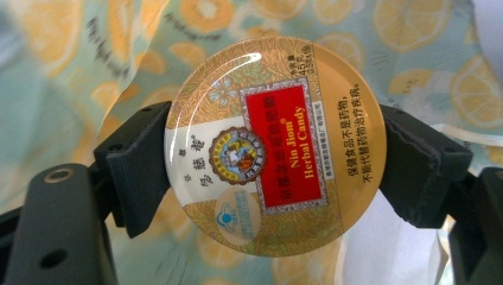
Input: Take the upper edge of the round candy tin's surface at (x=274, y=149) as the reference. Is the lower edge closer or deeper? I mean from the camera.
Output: deeper
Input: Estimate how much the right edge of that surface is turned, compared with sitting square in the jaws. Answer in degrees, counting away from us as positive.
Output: -1
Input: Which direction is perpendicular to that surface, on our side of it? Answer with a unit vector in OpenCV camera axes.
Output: x=-0.01, y=0.12, z=-0.99
